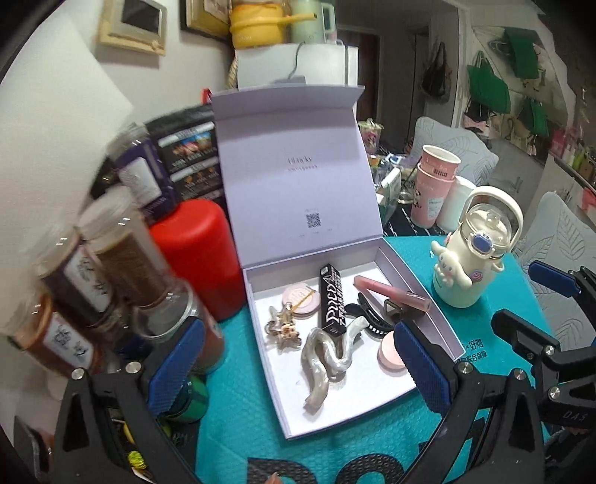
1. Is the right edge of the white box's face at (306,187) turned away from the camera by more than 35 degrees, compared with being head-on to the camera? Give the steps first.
Normal (right, down, forward): x=0.21, y=0.03, z=-0.98
Result: no
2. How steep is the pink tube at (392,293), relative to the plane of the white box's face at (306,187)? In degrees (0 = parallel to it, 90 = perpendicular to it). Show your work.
Ends: left (354,279); right (430,306)
Axis, right to left (right, down, forward): x=-0.52, y=-0.13, z=0.85
Other normal: x=0.21, y=0.03, z=-0.98
Result: 70 degrees
